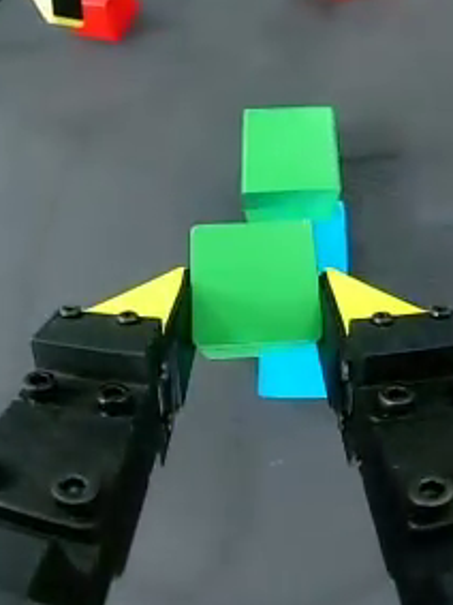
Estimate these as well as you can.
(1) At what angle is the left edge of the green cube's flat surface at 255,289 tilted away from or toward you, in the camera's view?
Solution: away by 2 deg
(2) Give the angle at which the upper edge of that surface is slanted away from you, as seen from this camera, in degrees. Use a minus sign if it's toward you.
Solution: 11
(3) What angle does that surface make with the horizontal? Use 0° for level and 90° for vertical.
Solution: 2 deg
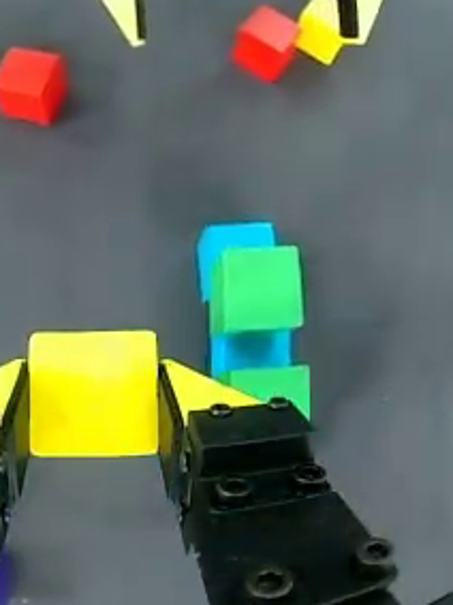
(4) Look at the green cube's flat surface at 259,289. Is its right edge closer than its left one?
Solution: no
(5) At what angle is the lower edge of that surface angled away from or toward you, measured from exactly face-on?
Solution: toward by 11 deg
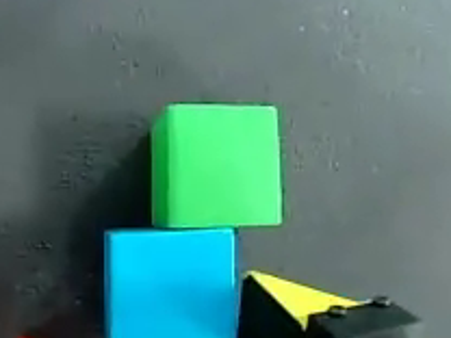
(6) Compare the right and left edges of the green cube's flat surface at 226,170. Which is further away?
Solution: right
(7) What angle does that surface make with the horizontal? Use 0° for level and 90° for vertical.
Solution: 1 deg
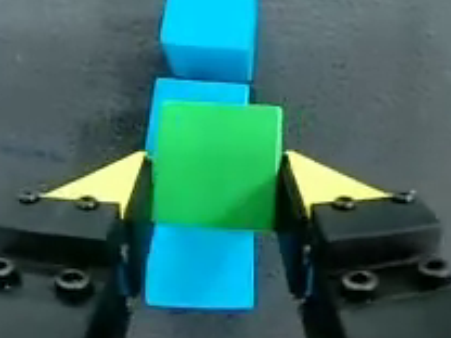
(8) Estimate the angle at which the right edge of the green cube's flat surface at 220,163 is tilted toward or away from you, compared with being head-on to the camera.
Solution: 0 deg
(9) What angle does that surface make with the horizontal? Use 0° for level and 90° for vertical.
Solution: 6 deg
